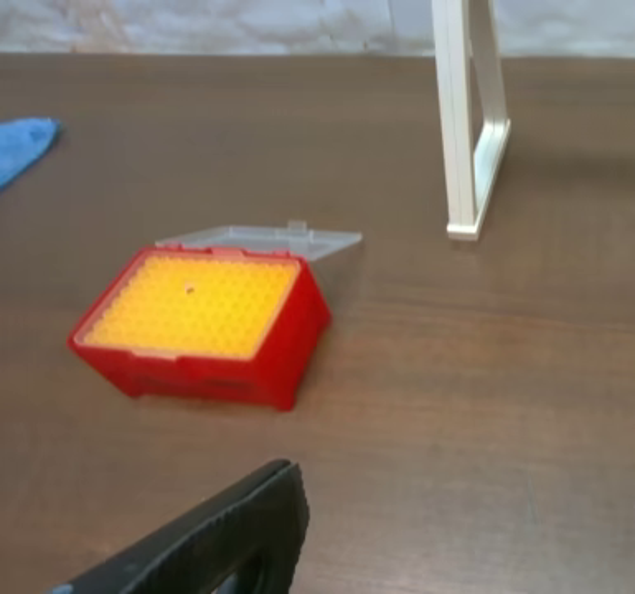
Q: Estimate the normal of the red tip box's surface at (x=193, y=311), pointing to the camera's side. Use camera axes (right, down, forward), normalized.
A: x=-0.29, y=-0.66, z=-0.70
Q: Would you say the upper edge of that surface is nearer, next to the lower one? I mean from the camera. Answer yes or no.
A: No.
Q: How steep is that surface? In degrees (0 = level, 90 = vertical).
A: 1 deg.
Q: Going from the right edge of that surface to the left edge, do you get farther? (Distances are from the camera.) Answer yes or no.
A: Yes.
